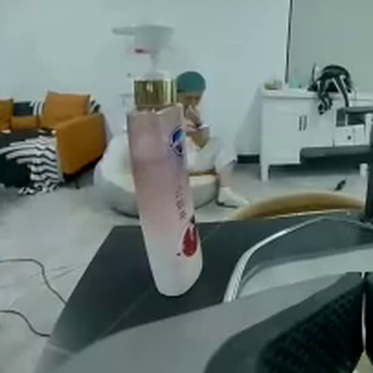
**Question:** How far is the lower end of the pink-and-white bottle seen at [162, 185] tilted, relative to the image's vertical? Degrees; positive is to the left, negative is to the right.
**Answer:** -8

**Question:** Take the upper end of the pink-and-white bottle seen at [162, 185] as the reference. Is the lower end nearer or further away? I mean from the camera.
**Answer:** Further away

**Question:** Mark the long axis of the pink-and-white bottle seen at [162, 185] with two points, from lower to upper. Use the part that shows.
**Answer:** [184, 294] and [154, 76]

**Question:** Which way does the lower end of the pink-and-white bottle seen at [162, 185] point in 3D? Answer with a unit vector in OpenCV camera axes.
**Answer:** (0.11, 0.94, 0.33)

